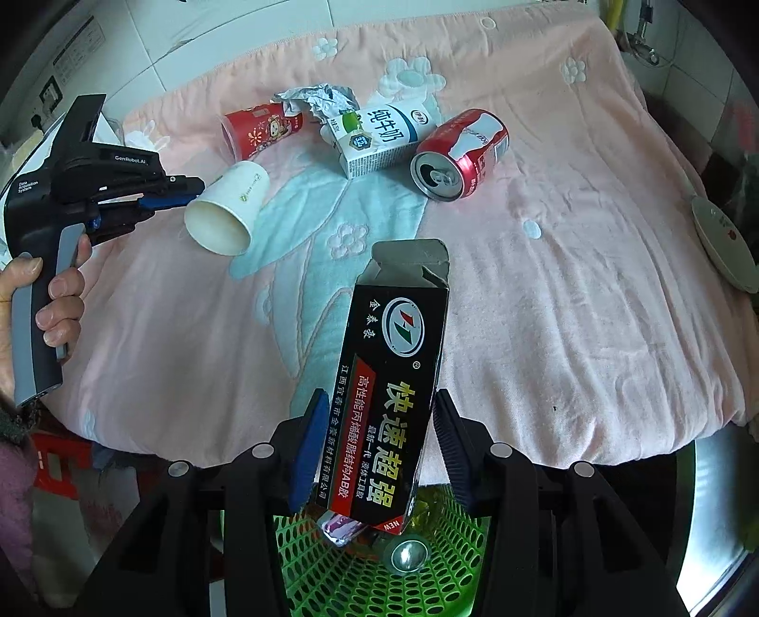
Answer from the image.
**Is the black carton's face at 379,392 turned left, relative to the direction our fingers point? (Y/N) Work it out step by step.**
Normal (right, down, forward): (-0.31, -0.19, -0.93)
Fingers: (0.00, -0.21, 0.98)
Result: Y

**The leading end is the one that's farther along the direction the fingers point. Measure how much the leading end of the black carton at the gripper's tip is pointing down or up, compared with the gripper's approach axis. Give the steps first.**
Ends: upper 413,235; lower 358,529
Axis, lower to upper (right, down, forward): (0.18, -0.98, 0.13)
Fingers: (0.00, -0.21, 0.98)
Result: up by 70 degrees

